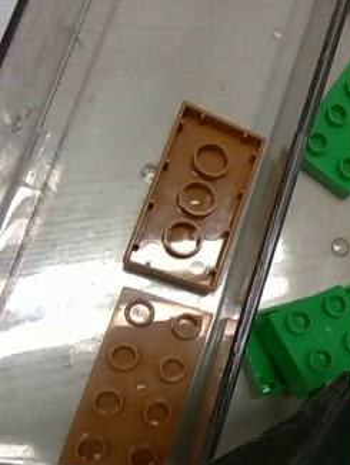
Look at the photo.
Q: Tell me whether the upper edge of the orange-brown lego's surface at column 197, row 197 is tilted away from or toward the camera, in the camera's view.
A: Away.
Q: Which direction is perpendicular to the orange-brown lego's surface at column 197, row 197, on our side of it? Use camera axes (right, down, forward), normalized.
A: (0.09, -0.18, -0.98)
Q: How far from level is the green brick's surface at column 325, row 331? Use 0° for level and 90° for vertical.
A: 11°.
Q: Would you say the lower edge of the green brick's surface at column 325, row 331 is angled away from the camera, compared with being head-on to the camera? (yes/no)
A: No.
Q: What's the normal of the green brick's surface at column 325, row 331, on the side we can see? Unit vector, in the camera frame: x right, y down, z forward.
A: (0.06, -0.39, -0.92)
